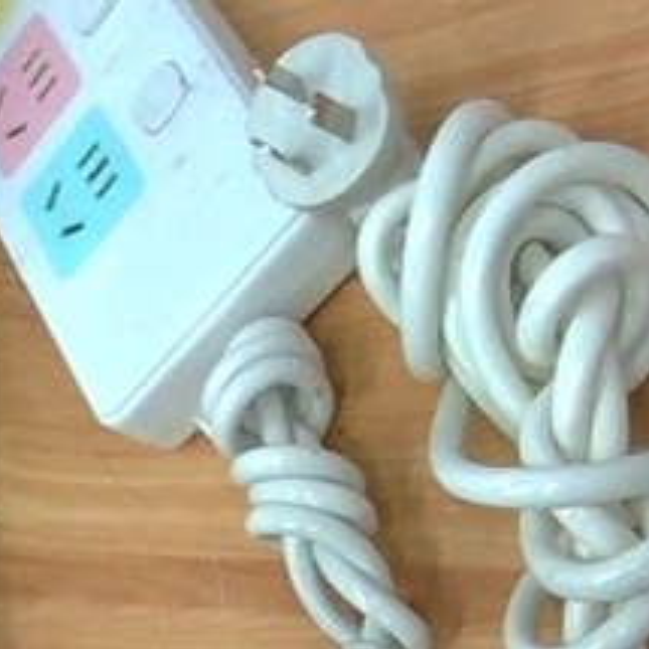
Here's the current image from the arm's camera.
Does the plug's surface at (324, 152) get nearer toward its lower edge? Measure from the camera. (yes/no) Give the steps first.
Normal (right, down, forward): (-0.43, -0.14, -0.89)
Result: yes
